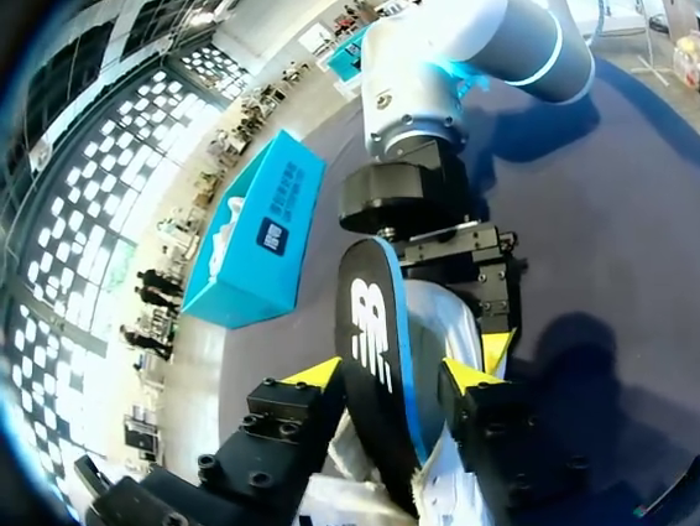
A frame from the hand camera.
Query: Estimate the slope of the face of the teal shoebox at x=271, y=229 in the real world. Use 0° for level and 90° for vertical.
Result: 89 degrees.
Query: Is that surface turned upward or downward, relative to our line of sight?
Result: Up.
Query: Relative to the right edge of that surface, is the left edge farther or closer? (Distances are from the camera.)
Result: Closer.
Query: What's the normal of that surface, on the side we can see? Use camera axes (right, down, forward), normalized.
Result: x=0.71, y=-0.30, z=-0.63
